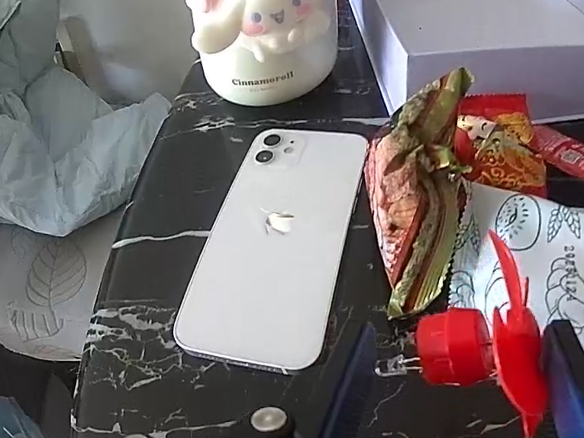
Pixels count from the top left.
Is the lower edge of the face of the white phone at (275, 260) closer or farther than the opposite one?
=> closer
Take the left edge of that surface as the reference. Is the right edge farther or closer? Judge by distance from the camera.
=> closer
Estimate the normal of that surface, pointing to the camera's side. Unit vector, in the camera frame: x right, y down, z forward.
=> [-0.17, -0.64, -0.75]
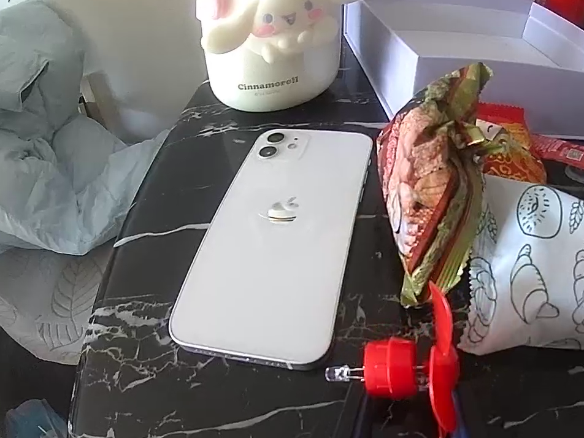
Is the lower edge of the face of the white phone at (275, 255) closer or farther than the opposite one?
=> closer
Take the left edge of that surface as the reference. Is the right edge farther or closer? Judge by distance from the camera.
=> closer
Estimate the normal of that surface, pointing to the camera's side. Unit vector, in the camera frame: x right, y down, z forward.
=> [-0.13, -0.68, -0.72]
